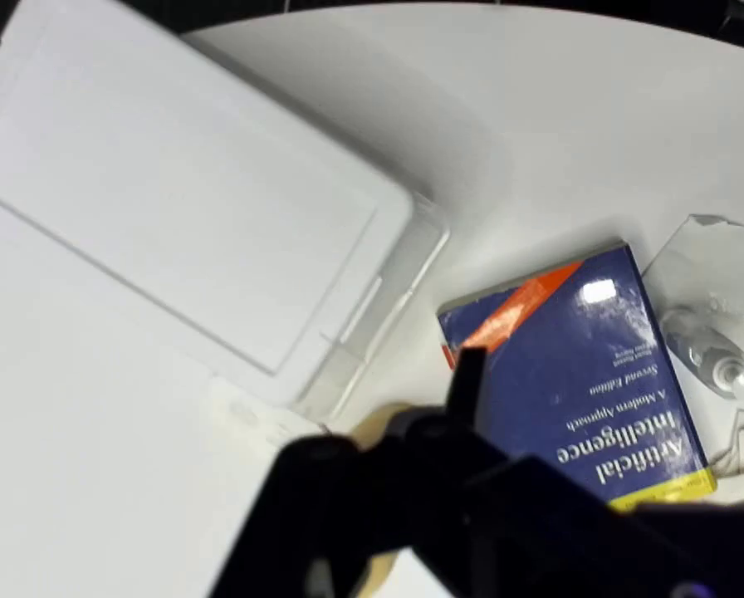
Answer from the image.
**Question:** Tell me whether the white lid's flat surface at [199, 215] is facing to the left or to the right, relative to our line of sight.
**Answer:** left

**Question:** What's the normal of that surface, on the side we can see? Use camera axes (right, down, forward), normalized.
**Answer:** (-0.28, 0.09, -0.96)

